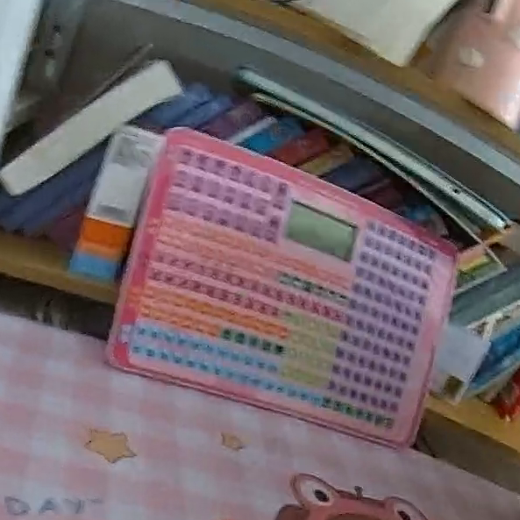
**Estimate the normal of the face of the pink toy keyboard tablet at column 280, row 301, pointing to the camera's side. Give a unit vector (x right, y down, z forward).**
[0.39, -0.08, -0.92]

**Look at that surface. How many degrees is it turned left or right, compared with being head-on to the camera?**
Right by 24°

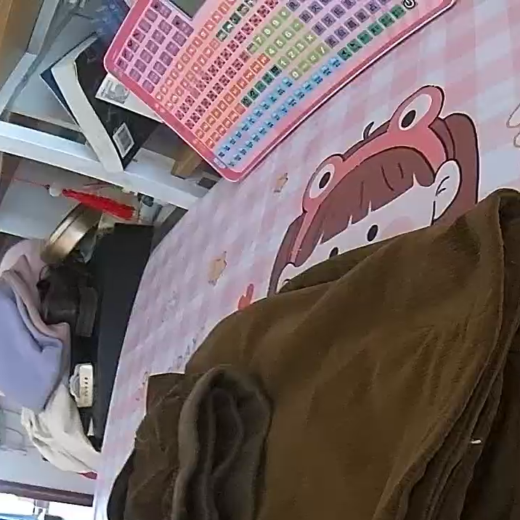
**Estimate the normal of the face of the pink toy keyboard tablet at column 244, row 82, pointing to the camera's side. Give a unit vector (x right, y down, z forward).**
[-0.51, 0.58, -0.64]

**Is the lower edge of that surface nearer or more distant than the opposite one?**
More distant

